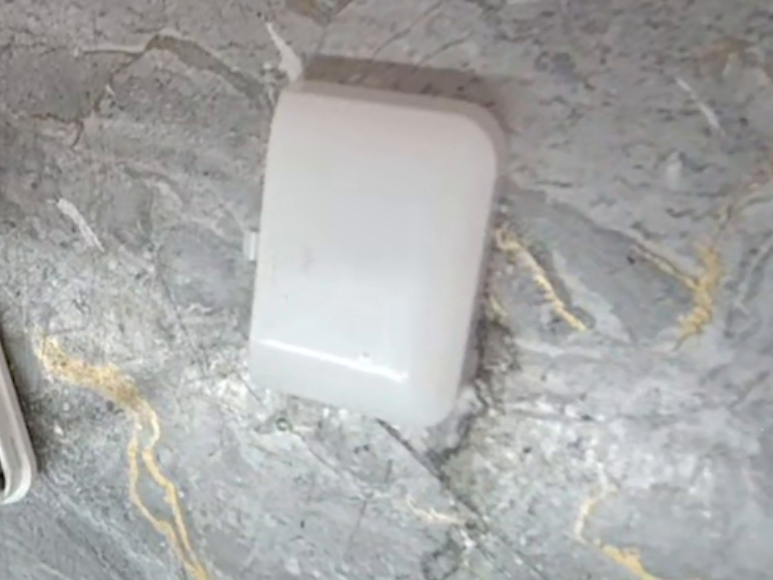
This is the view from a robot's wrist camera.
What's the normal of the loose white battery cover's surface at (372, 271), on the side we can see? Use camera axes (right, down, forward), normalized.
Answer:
x=-0.16, y=0.32, z=-0.93
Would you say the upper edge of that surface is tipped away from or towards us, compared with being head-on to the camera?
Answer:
Towards us.
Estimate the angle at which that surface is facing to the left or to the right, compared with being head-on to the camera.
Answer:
To the left by 10 degrees.
